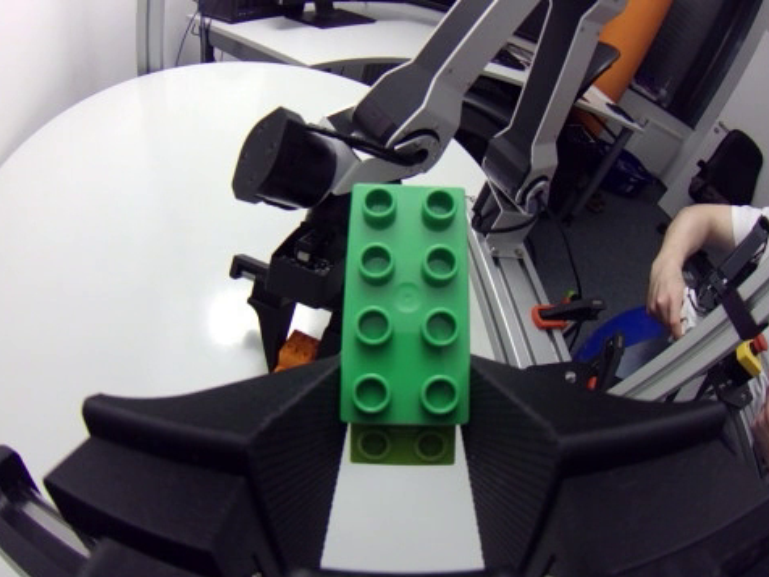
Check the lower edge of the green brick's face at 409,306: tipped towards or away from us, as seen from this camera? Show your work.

Normal (right, down, forward): [-0.05, -0.25, -0.97]
Result: Towards

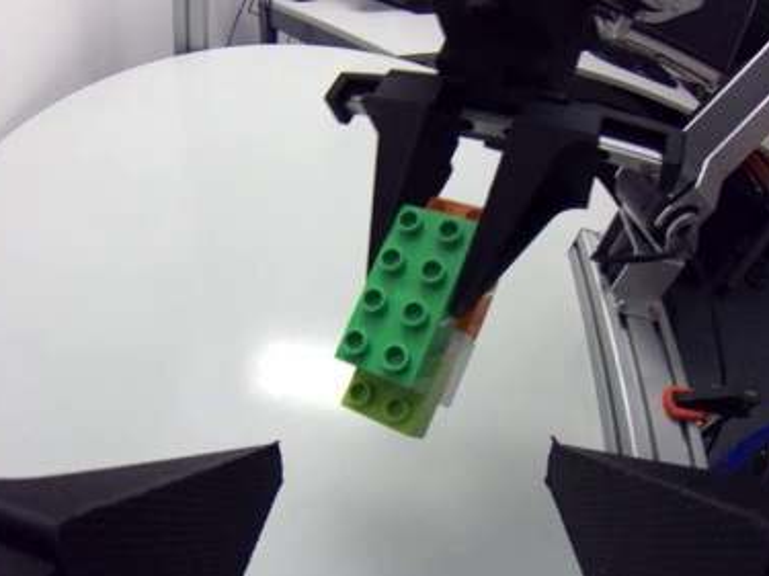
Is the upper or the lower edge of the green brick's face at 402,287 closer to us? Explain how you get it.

Normal (right, down, forward): [-0.27, -0.33, -0.90]
Result: Lower

